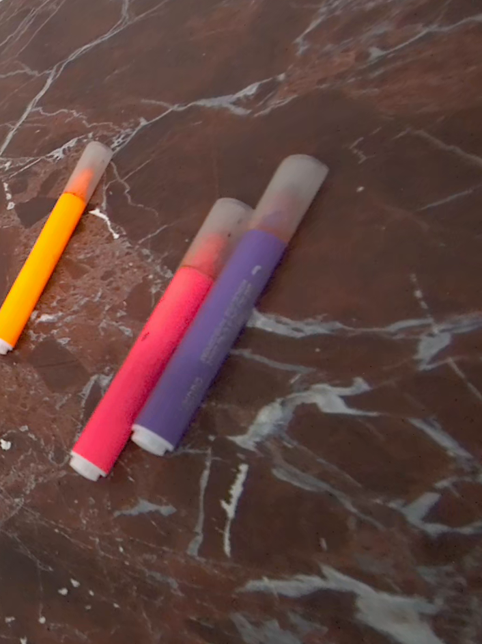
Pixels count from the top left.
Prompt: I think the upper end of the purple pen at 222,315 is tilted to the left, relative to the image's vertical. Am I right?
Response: no

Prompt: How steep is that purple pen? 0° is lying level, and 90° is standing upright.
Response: 0 degrees

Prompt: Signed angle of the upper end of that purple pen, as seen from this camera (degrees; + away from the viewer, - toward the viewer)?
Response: 23

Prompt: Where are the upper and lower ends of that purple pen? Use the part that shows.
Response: 308,155 and 148,451

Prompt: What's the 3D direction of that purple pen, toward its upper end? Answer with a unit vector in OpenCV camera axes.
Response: (0.37, -0.85, 0.37)

